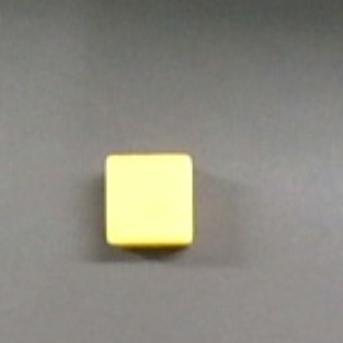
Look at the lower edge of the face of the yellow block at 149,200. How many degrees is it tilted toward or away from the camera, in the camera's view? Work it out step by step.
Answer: Normal (right, down, forward): [0.02, -0.12, -0.99]
Result: Toward the camera by 5°.
